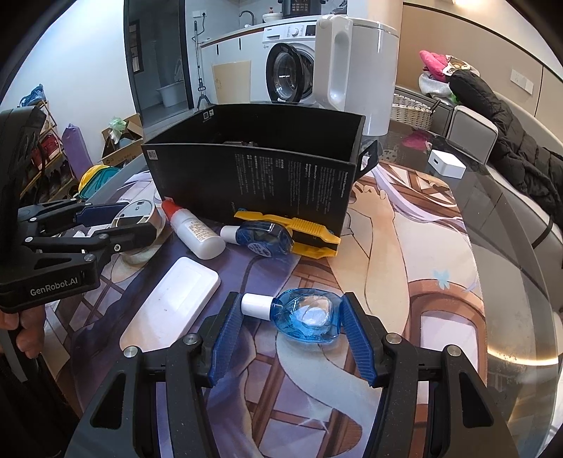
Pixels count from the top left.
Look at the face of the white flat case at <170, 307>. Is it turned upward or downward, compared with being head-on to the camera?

up

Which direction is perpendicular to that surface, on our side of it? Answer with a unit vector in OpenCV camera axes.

[-0.03, -0.70, -0.71]

